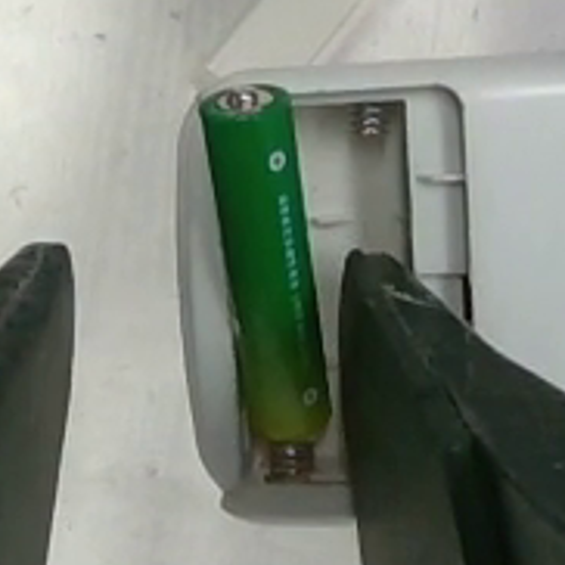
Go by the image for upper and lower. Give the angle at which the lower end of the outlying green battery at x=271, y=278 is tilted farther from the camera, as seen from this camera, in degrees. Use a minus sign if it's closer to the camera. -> 21
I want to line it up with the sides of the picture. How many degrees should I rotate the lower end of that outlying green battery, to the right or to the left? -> turn it left by 7 degrees
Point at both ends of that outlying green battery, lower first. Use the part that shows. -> x=294, y=477 and x=248, y=86
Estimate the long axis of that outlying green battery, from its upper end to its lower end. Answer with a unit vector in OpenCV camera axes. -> (0.11, 0.93, 0.35)
